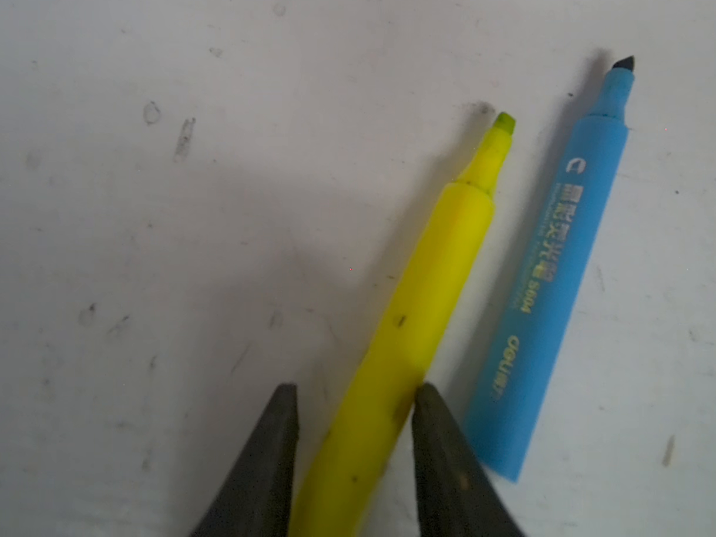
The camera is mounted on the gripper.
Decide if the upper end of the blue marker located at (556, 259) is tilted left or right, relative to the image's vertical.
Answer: right
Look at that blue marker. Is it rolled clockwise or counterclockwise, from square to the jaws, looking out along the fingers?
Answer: clockwise
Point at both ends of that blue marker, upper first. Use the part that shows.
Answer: (627, 56) and (485, 464)
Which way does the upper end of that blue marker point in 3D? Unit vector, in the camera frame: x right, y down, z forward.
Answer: x=0.45, y=-0.89, z=0.05
